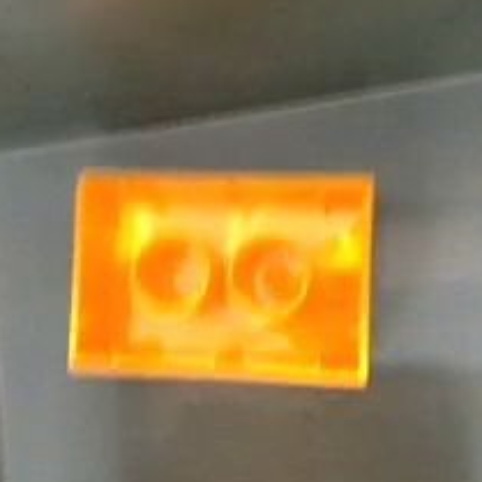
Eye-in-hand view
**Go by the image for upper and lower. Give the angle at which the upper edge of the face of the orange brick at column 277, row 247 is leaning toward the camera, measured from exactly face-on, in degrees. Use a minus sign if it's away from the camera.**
-4

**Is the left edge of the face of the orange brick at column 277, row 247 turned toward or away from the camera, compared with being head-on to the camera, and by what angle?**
away from the camera by 6°

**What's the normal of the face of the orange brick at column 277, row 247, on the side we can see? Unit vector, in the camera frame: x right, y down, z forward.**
[-0.15, -0.08, -0.99]

